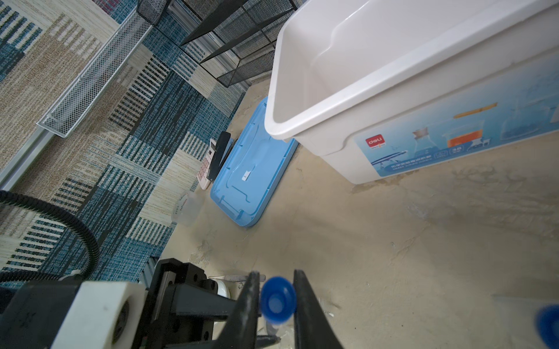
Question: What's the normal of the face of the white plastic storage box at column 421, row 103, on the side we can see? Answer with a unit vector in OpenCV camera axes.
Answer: [-0.02, 0.89, -0.45]

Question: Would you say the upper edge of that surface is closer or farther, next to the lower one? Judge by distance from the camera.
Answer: closer

